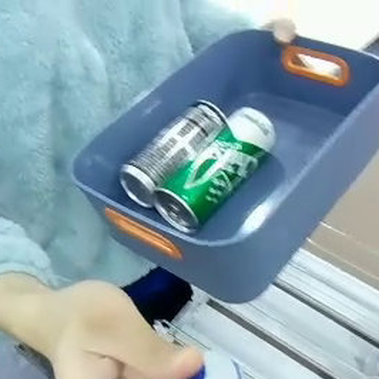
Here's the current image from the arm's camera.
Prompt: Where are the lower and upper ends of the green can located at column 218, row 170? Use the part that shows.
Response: column 169, row 223 and column 268, row 118

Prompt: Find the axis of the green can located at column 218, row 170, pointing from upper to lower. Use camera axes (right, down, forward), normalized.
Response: x=-0.61, y=0.66, z=-0.45

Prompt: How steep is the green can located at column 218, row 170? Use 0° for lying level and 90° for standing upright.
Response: 0 degrees

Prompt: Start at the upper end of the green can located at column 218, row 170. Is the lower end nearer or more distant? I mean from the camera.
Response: nearer

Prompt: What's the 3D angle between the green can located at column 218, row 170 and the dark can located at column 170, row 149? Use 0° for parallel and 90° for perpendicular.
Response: 2 degrees

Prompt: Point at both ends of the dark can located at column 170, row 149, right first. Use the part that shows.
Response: column 217, row 107 and column 124, row 191

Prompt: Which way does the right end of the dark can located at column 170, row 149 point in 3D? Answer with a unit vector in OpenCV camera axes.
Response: x=0.64, y=-0.63, z=0.43

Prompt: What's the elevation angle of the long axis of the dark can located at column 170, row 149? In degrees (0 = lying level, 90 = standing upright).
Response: 1 degree

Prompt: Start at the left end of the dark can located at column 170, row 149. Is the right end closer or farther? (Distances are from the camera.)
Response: farther

